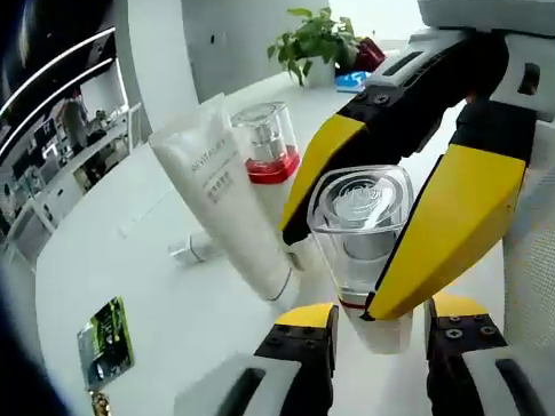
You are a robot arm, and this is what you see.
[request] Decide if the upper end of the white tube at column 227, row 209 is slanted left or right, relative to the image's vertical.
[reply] Left.
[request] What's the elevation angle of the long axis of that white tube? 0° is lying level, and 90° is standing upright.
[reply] 86°.
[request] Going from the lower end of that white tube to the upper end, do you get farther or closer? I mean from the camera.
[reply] Closer.
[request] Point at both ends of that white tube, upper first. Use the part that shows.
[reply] column 185, row 110 and column 286, row 299
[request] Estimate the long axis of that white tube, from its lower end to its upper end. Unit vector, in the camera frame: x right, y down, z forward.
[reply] x=-0.34, y=-0.76, z=-0.55
